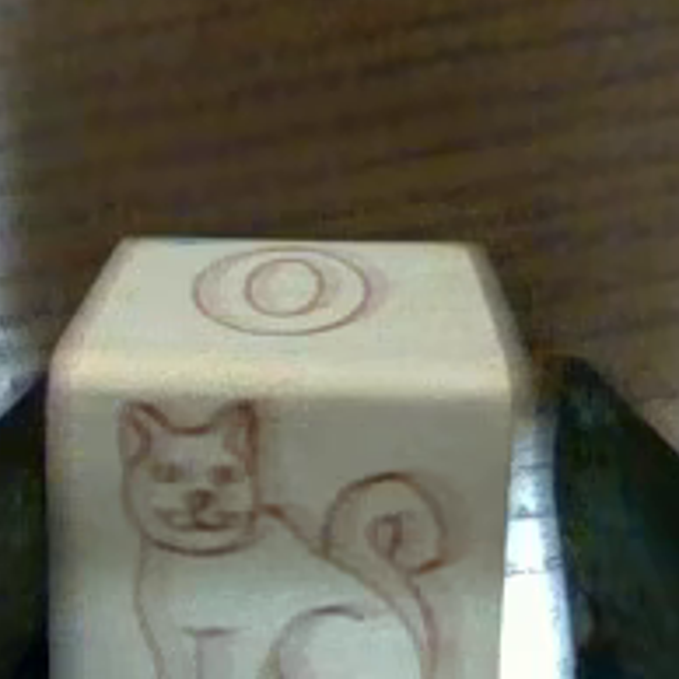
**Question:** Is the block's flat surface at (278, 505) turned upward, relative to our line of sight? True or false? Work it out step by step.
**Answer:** Normal (right, down, forward): [0.01, 0.34, -0.94]
Result: false

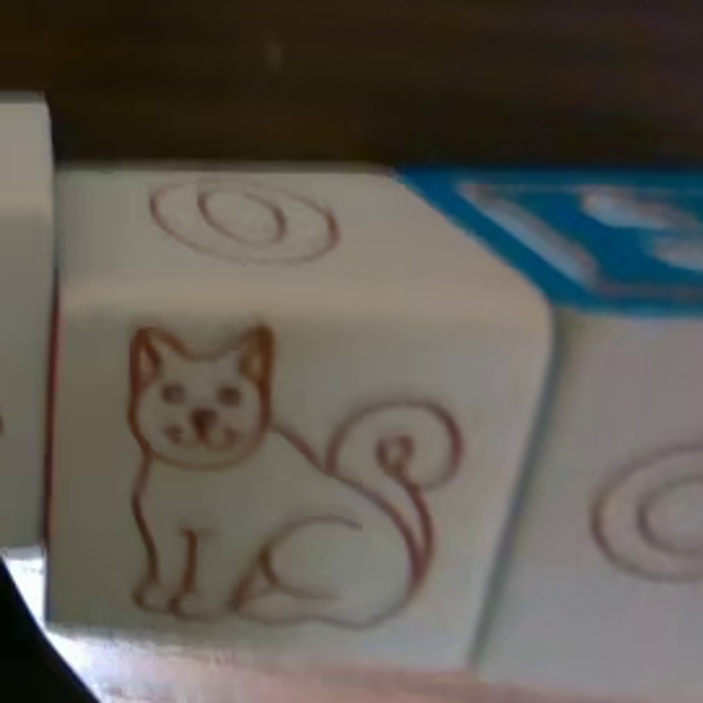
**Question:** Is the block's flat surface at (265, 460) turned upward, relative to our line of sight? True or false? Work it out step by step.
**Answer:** Normal (right, down, forward): [0.31, 0.46, -0.83]
Result: false

